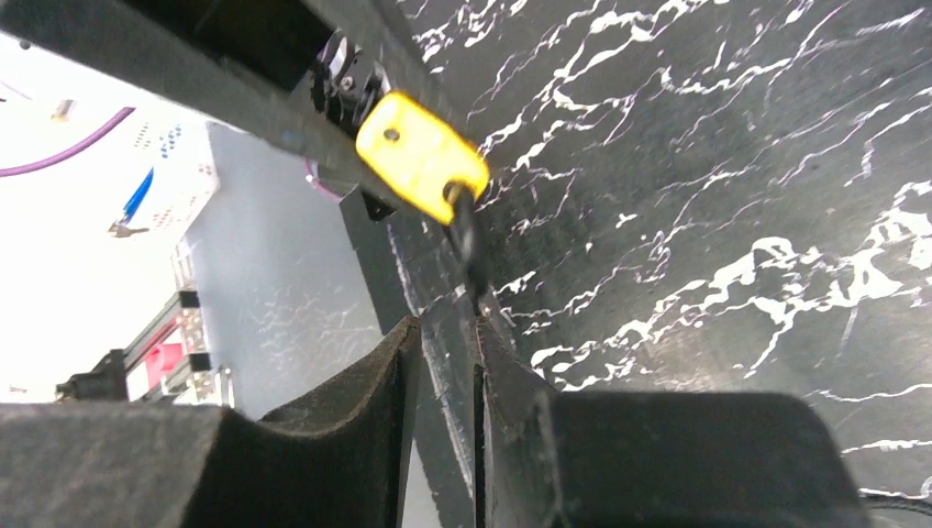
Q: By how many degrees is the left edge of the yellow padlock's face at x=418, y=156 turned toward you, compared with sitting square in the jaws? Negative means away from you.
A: 2
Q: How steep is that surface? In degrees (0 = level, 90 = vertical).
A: 43°
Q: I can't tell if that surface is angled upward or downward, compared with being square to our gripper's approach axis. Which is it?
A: up
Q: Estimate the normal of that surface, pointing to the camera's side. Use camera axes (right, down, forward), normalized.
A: x=0.04, y=0.25, z=-0.97
